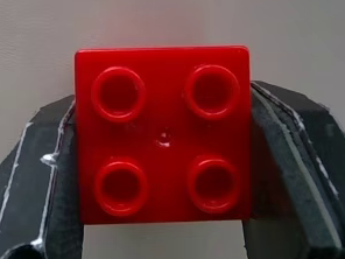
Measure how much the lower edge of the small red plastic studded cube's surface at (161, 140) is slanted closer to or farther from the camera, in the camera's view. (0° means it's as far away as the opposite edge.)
7 degrees farther.
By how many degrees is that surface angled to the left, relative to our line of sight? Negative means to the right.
-5
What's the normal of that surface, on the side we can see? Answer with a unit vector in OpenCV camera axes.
[0.10, 0.11, -0.99]
